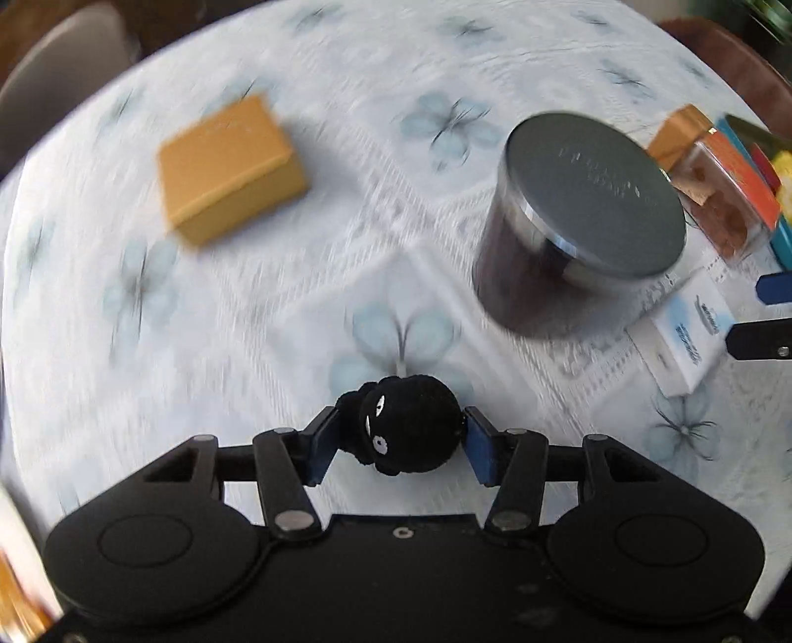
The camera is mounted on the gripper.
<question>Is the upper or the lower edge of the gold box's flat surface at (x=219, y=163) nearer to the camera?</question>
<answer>the lower edge</answer>
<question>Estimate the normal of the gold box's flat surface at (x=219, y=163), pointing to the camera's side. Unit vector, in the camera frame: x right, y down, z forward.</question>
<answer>x=-0.01, y=-0.31, z=-0.95</answer>
